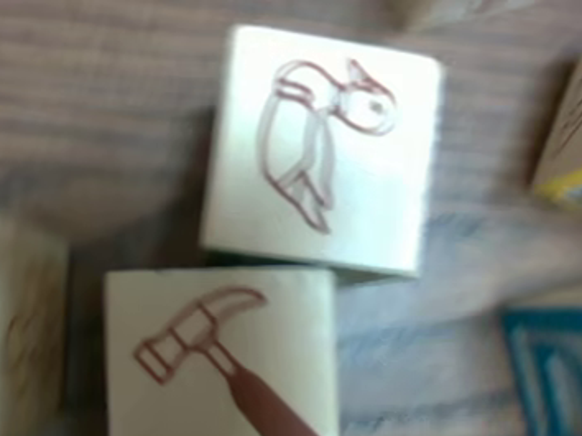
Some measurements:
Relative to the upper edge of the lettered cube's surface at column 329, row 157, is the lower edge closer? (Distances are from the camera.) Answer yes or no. yes
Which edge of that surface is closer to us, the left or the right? the left edge
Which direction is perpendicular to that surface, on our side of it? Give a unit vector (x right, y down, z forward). (0.07, -0.20, -0.98)
